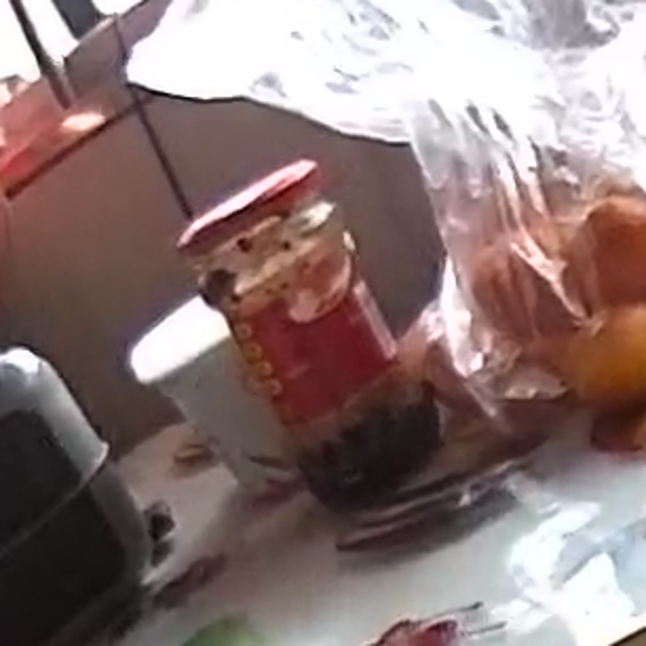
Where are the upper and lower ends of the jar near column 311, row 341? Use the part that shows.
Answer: column 244, row 186 and column 383, row 495
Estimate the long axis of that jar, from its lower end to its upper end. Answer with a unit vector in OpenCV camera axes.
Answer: (-0.43, -0.88, -0.20)
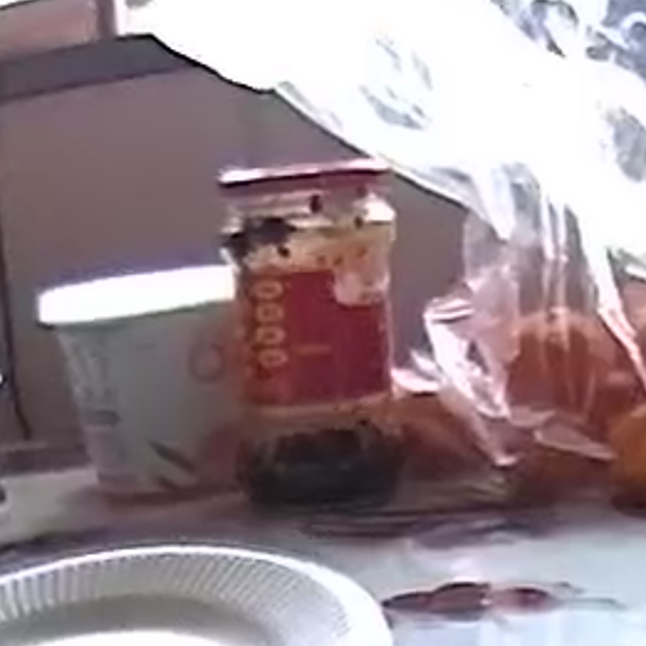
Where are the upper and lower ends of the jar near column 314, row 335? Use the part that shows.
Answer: column 313, row 162 and column 317, row 508
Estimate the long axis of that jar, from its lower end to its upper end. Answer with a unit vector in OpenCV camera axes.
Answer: (-0.03, -0.99, -0.14)
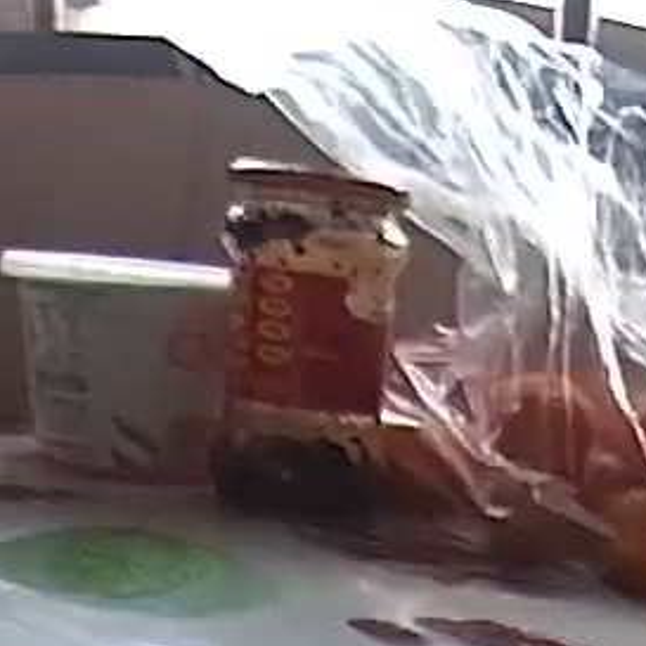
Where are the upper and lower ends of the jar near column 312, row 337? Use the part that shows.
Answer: column 325, row 169 and column 295, row 508
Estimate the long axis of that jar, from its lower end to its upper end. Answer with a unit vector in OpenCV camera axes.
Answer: (0.12, -0.99, -0.08)
